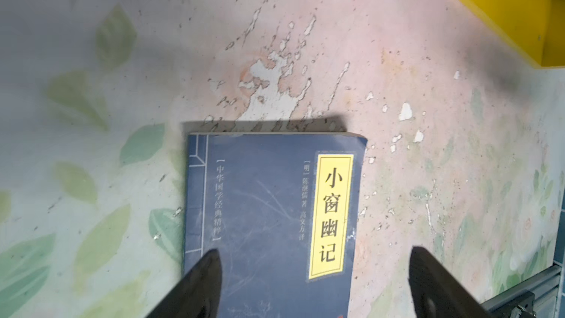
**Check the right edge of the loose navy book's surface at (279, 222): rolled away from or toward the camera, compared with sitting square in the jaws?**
away from the camera

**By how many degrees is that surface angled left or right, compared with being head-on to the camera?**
right by 22 deg

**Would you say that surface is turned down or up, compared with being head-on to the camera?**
down

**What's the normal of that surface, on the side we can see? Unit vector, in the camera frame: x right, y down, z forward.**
[0.34, 0.26, -0.90]

